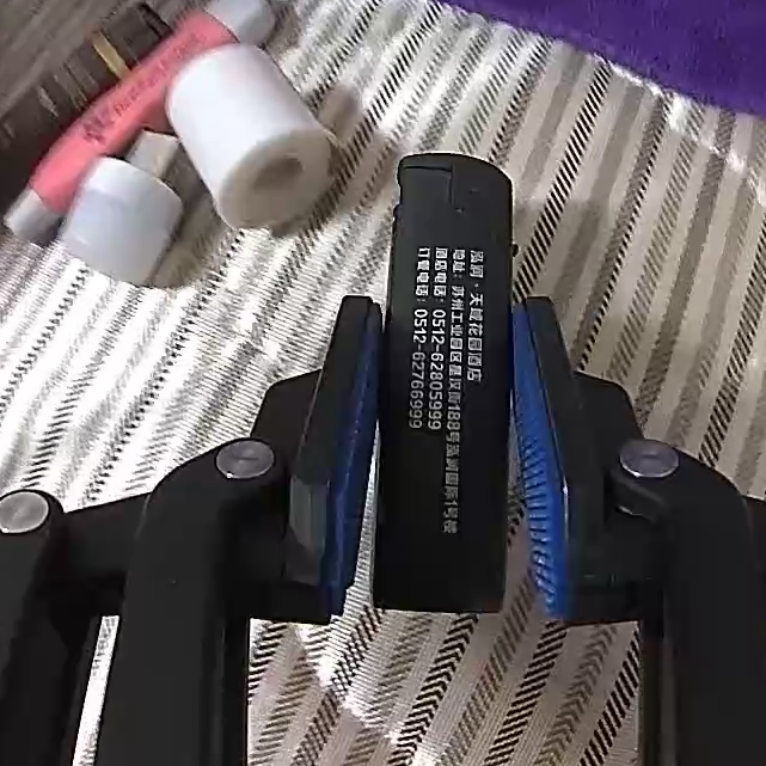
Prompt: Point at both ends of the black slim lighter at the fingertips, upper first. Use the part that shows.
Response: (x=451, y=154) and (x=438, y=614)

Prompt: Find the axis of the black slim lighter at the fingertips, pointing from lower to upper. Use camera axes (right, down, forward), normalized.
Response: [0.06, -0.97, 0.22]

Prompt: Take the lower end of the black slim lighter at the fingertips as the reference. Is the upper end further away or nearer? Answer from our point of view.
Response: Further away

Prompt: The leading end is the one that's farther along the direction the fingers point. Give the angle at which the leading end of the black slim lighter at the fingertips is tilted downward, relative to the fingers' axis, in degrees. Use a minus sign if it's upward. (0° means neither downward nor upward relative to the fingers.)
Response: -43

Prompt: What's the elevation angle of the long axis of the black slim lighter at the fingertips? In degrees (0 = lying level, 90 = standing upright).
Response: 1 deg

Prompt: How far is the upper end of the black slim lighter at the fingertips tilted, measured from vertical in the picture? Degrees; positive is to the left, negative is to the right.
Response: -2

